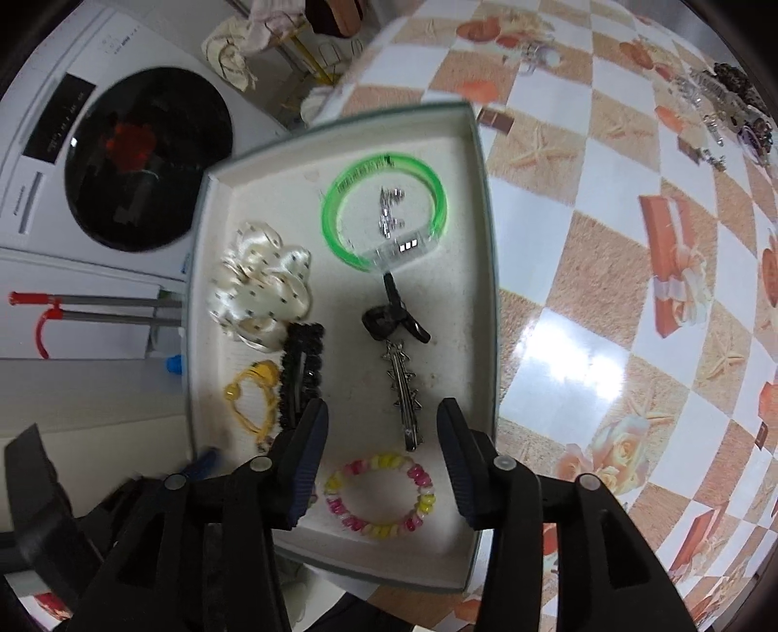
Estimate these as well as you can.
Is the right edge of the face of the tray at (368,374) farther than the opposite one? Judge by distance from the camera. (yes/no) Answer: no
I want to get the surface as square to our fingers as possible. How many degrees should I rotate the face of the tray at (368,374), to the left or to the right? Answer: turn it 19 deg right
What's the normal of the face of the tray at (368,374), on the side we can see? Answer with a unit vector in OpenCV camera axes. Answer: (-0.28, -0.09, -0.95)
